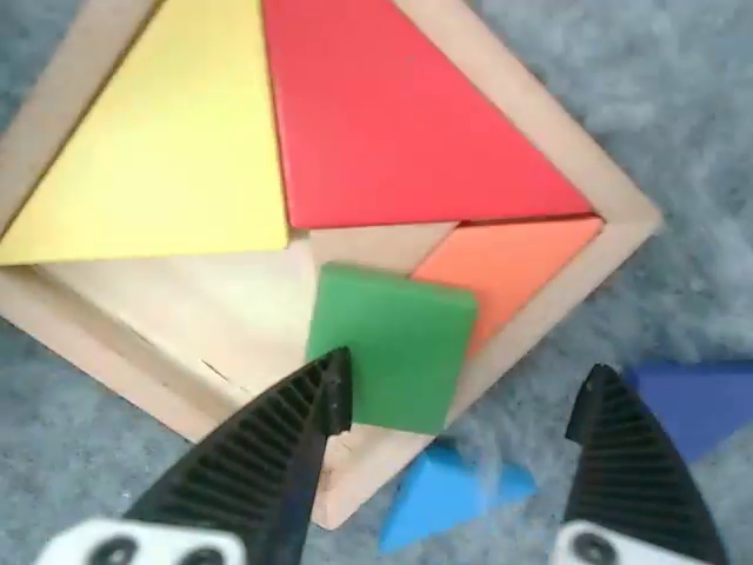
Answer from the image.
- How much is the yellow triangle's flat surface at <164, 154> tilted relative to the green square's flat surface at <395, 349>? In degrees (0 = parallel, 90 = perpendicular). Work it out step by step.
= Normal (right, down, forward): (0.01, 0.33, -0.94)
Other normal: (-0.03, 0.33, -0.94)
Result: 2 deg
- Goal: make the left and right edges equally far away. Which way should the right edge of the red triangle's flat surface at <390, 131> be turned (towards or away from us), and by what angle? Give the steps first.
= Normal (right, down, forward): (0.01, 0.35, -0.94)
Result: turn it towards us by 2 deg
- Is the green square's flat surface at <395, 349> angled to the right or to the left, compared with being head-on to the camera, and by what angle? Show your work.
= Normal (right, down, forward): (-0.03, 0.33, -0.94)
Result: 0 deg
